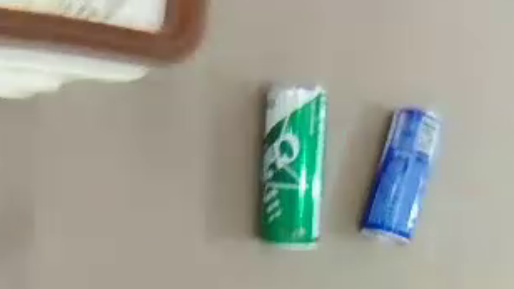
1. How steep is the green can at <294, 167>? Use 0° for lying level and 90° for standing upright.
1 deg
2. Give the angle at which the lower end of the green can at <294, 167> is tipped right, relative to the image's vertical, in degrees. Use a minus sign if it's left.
-3
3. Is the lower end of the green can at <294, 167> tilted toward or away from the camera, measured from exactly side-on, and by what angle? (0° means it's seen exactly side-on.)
0 deg
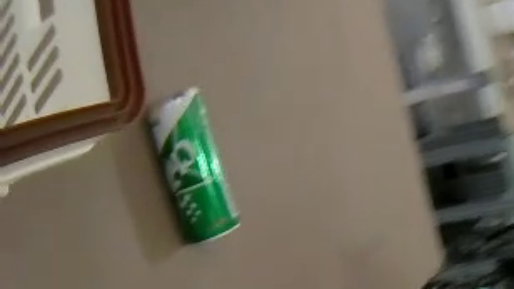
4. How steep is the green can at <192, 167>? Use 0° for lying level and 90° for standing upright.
1 deg
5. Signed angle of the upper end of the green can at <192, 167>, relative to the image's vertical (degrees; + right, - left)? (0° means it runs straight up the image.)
-18
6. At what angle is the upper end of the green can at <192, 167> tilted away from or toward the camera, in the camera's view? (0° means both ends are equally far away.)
Toward by 2 deg
